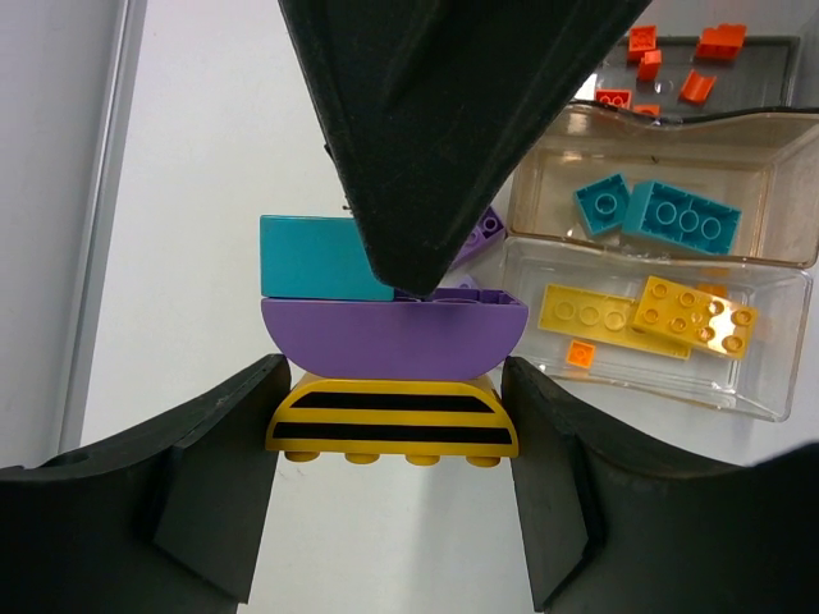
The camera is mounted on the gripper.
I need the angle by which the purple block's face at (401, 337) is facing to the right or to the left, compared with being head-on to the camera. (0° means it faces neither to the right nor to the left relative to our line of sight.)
To the left by 1 degree

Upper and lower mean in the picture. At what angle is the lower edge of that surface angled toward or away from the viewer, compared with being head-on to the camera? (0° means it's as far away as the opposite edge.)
Away from the viewer by 14 degrees

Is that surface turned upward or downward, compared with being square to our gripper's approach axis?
Upward

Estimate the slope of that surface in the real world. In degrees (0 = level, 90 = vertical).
21 degrees

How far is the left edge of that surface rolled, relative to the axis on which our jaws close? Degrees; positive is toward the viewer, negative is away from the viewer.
0

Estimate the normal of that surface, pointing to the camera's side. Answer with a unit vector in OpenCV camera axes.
x=-0.01, y=0.18, z=-0.98

